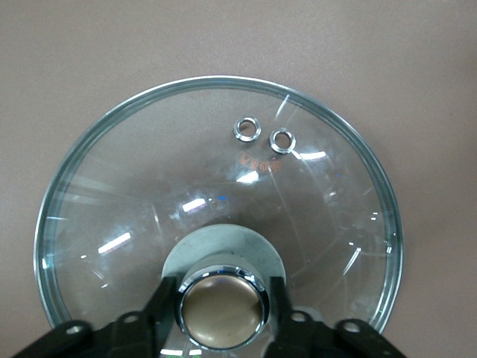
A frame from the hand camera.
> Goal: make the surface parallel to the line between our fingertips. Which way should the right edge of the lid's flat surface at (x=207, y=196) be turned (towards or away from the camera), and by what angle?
turn it 2° towards the camera
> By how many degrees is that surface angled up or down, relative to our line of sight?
11° down
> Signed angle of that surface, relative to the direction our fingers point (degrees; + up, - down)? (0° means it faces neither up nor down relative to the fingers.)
-3
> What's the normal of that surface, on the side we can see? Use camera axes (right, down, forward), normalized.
x=0.03, y=0.13, z=-0.99
